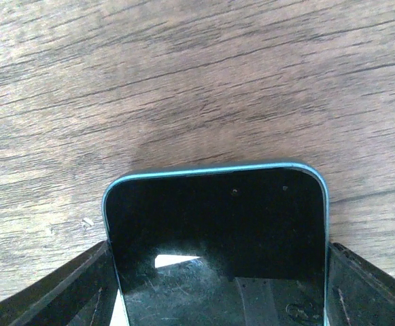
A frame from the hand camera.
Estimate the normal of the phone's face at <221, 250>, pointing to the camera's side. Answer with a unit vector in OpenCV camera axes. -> (-0.14, 0.20, -0.97)
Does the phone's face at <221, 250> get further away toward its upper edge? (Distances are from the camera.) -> Nope
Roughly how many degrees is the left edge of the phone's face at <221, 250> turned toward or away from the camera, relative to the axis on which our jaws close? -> Away from the camera by 3 degrees
